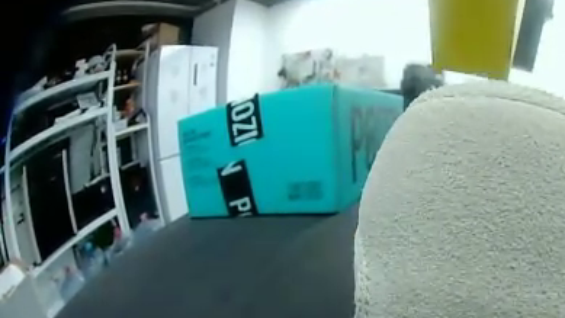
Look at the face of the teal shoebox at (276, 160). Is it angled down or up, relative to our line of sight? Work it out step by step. Normal (right, down, forward): (-0.52, 0.18, -0.84)
Result: Down
